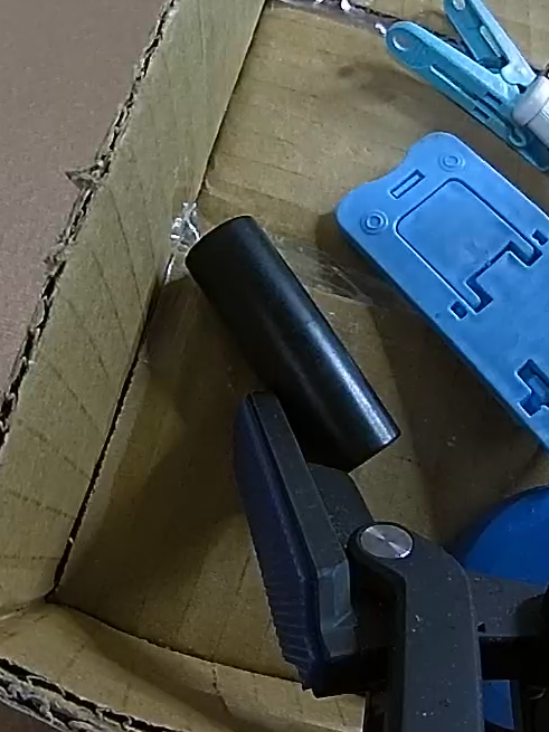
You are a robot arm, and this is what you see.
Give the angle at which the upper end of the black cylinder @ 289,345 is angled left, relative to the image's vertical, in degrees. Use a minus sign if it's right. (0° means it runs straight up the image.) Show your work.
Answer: Ends: upper 210,231; lower 366,460
Result: 34
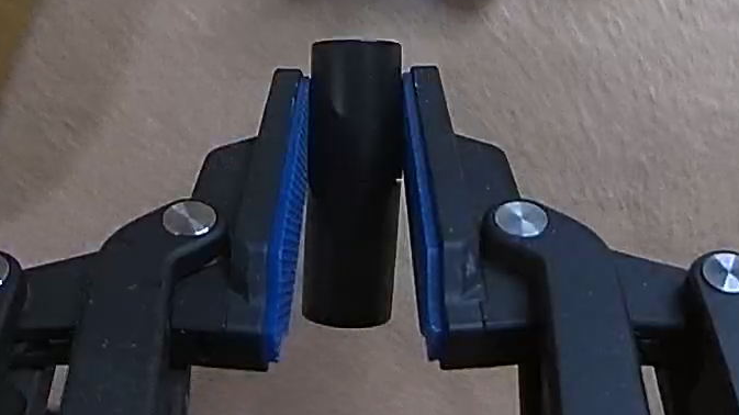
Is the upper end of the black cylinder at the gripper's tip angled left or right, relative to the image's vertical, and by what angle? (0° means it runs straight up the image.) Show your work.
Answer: Ends: upper 359,40; lower 347,328
Result: right by 2 deg
